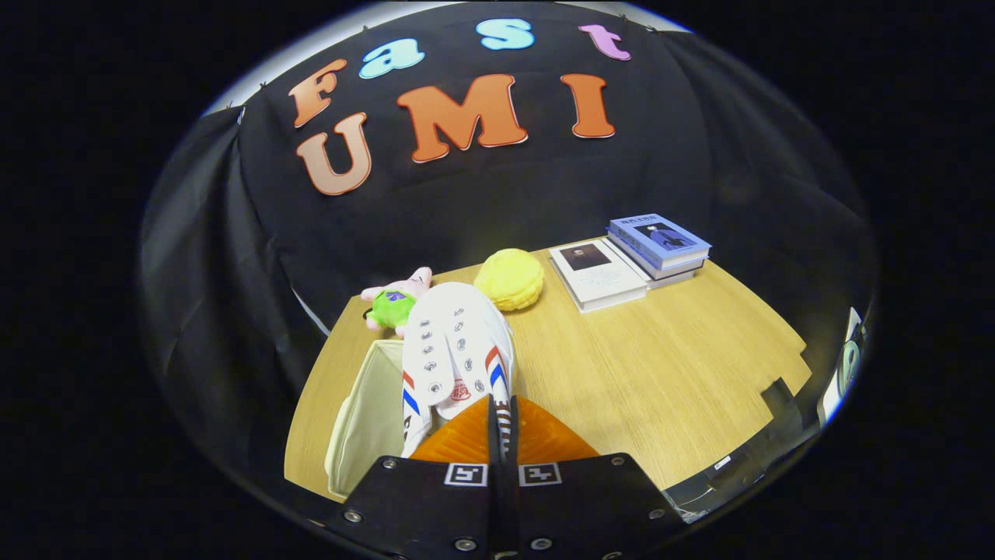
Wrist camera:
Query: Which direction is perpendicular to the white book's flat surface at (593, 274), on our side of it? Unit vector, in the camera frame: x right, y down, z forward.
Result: (-0.22, -0.82, -0.53)
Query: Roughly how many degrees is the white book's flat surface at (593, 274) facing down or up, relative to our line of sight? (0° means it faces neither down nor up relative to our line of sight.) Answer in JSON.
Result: {"direction": "up", "degrees": 56}
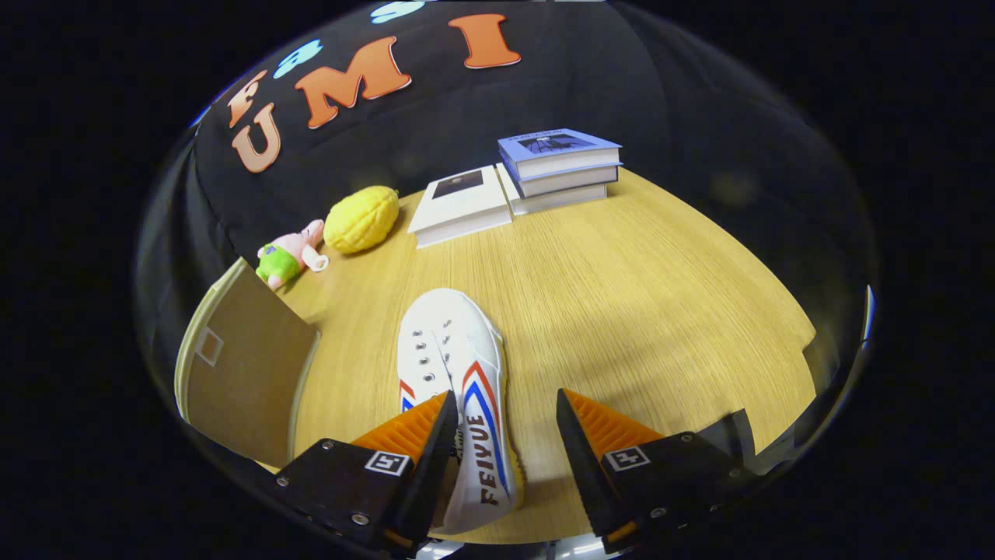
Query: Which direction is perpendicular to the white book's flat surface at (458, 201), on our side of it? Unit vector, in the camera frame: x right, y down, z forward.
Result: (-0.26, -0.68, -0.68)
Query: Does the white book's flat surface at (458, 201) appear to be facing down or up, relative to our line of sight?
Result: Up.
